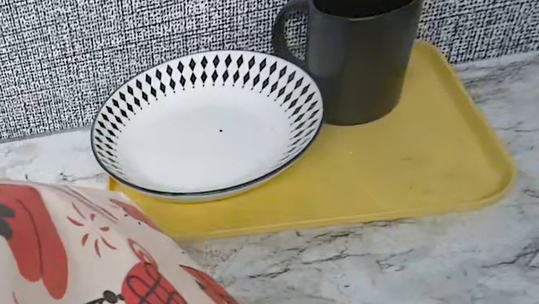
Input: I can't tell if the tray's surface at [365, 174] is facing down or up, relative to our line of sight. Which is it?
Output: up
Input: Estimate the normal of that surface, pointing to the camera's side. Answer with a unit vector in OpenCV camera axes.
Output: x=0.02, y=-0.78, z=-0.62
